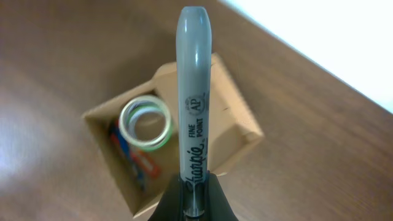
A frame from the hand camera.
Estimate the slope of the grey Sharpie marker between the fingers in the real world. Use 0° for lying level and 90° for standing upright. 31°
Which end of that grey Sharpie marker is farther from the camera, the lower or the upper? lower
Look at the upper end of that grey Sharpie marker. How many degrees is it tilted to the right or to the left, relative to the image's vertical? 0°
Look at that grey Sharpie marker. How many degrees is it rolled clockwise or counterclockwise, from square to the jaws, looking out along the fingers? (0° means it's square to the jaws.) 0°
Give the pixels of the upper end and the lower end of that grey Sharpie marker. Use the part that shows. [194, 7] and [193, 218]
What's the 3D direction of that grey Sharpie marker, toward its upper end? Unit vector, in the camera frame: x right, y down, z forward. (0.01, -0.93, -0.37)
